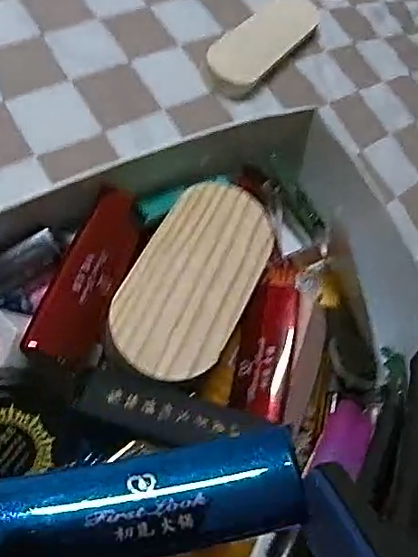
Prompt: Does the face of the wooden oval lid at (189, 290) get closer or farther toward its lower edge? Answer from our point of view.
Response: Closer.

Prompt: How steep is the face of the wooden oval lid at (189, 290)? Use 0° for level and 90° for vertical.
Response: 5°.

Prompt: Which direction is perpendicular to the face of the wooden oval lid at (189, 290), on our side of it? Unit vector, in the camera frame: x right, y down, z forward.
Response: x=0.33, y=-0.42, z=-0.84

